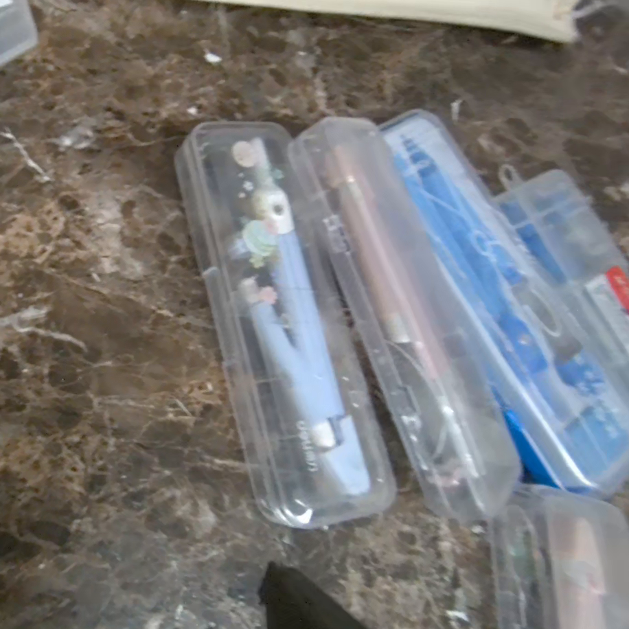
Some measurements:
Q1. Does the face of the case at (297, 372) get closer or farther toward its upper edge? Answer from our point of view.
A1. farther

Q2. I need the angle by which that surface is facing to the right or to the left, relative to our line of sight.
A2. right by 42 deg

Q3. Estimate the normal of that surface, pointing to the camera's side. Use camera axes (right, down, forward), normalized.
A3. [0.67, -0.28, -0.68]

